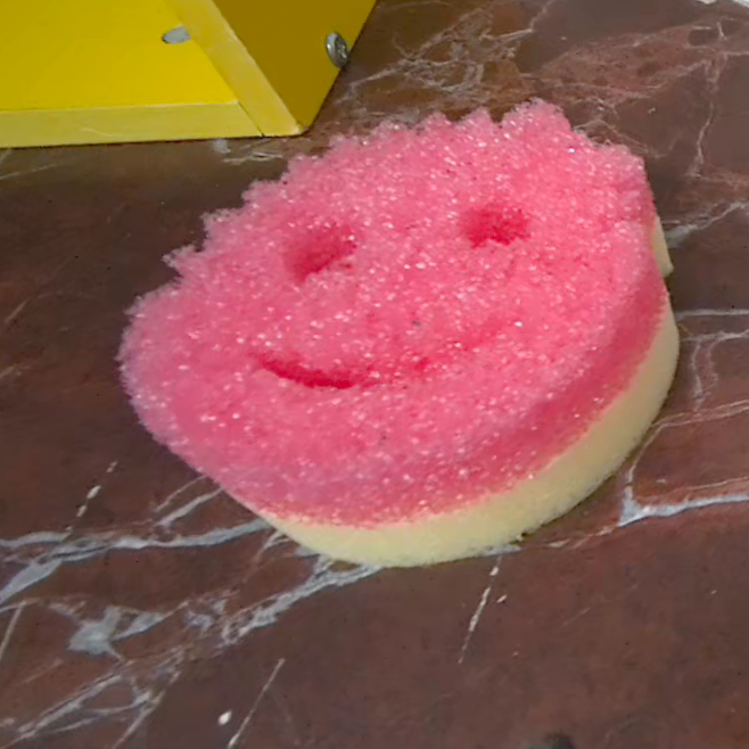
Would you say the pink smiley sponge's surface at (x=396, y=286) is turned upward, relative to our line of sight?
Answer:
yes
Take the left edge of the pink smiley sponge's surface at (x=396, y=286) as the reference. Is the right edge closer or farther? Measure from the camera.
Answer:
closer
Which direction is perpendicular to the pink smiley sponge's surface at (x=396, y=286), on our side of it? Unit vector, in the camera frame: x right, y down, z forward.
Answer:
(-0.45, -0.58, -0.69)
